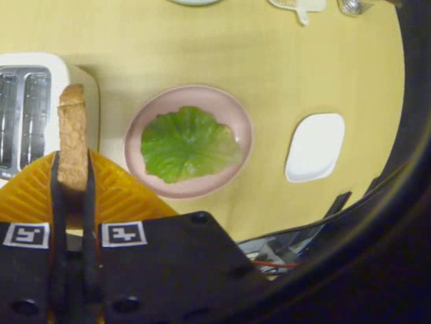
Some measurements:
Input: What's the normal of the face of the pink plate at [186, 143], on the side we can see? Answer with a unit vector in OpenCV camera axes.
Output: [0.26, 0.20, -0.94]
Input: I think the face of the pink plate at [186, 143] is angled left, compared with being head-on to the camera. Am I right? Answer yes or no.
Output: no
